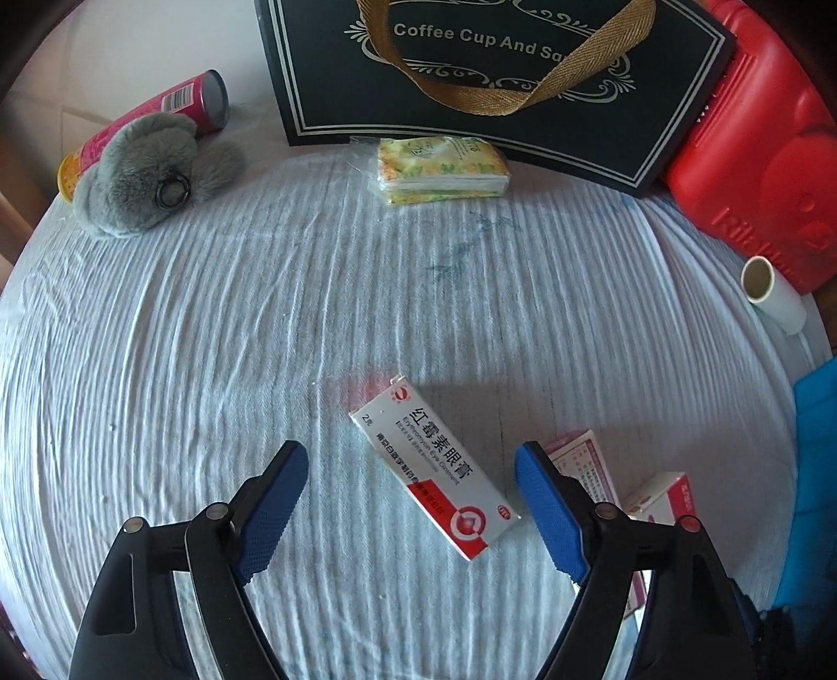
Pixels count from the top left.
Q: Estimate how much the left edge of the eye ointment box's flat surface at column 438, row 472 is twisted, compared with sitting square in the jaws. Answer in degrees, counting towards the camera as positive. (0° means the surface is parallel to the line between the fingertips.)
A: 1
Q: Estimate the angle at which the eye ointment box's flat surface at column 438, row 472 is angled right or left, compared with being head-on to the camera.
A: 6° right
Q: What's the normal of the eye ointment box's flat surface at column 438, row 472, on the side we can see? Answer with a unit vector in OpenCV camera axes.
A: (0.05, -0.39, -0.92)
